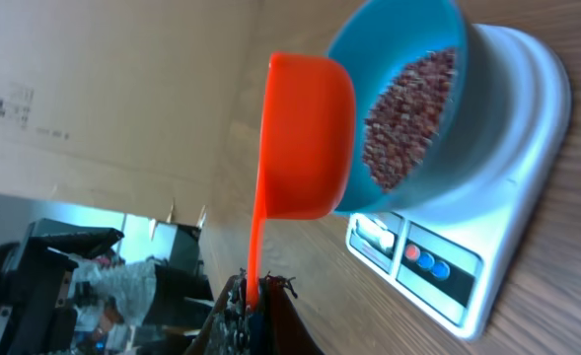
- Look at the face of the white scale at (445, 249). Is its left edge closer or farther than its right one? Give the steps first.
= Normal (right, down, forward): x=-0.89, y=-0.11, z=-0.43
Result: Farther.
